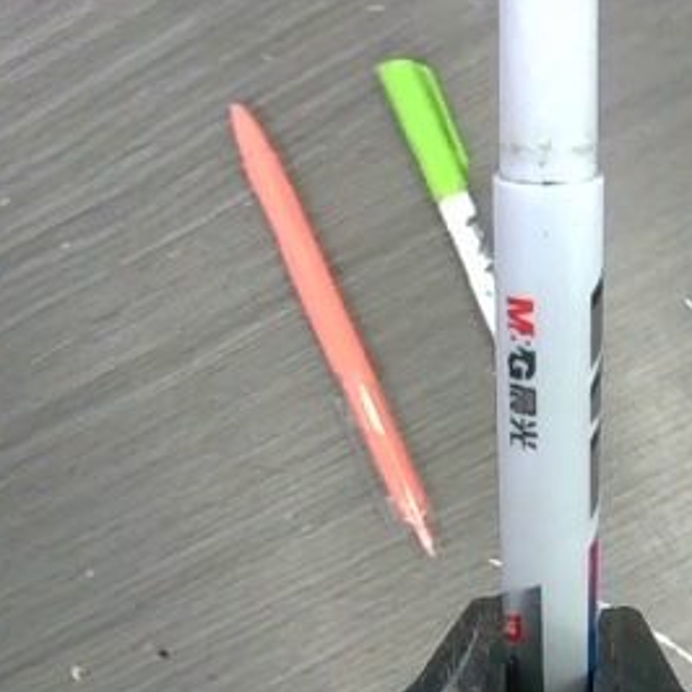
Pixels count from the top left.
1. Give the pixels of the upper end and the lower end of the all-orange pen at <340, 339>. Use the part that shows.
<236, 104> and <435, 554>
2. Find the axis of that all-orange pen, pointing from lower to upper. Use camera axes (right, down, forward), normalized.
[-0.39, -0.92, 0.05]
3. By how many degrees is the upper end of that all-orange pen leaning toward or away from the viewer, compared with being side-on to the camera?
away from the viewer by 4 deg
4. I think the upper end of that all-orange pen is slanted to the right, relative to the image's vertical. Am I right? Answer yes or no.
no
